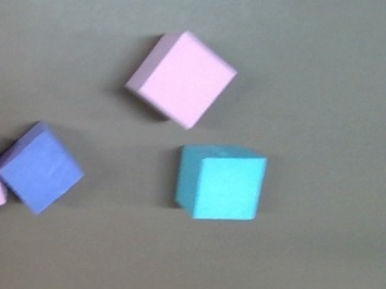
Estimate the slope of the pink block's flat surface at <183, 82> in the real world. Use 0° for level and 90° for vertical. 1°
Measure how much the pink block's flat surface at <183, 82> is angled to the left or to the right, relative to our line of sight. right by 16°
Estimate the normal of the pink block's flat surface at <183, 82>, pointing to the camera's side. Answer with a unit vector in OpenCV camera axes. x=0.29, y=0.21, z=-0.93
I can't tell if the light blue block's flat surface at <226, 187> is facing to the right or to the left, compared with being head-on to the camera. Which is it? right
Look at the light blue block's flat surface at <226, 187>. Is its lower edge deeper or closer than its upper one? deeper
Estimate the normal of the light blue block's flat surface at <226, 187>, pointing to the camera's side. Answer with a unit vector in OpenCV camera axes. x=0.31, y=0.20, z=-0.93
